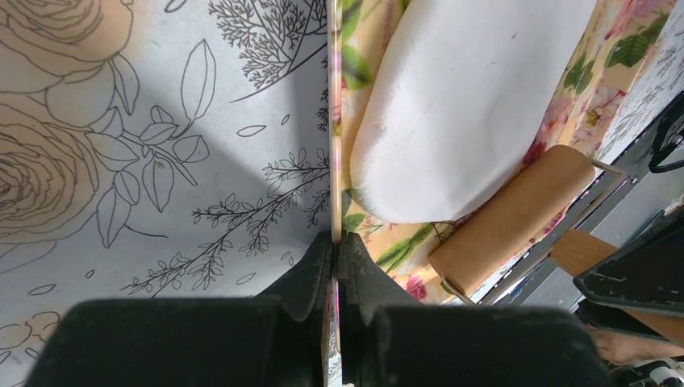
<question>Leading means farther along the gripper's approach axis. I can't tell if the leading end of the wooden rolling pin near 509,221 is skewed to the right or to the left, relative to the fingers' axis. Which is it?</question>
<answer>right</answer>
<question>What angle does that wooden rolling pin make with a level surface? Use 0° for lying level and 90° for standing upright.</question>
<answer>3 degrees</answer>
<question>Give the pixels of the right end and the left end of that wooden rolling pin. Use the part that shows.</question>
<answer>583,154 and 444,280</answer>
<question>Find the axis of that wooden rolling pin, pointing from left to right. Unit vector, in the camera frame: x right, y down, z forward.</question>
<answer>x=0.74, y=-0.67, z=0.00</answer>
